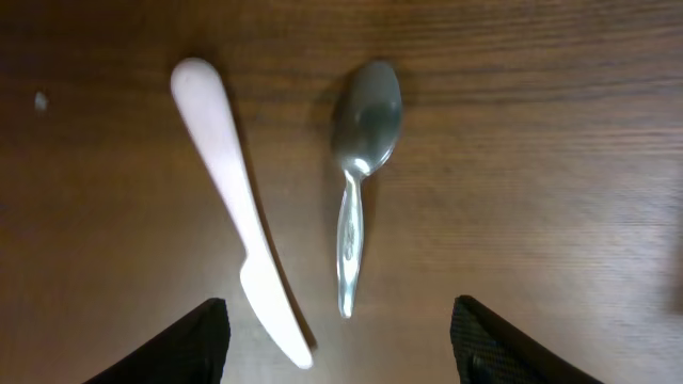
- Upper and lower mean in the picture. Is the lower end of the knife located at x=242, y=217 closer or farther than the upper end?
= farther
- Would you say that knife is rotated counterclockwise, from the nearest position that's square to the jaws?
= yes
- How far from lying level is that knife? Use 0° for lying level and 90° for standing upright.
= 1 degree
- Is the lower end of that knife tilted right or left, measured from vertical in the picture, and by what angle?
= 18 degrees right
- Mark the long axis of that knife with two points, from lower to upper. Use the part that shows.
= x=295, y=374 and x=190, y=58
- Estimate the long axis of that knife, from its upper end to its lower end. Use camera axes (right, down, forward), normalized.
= (0.18, 0.90, 0.39)
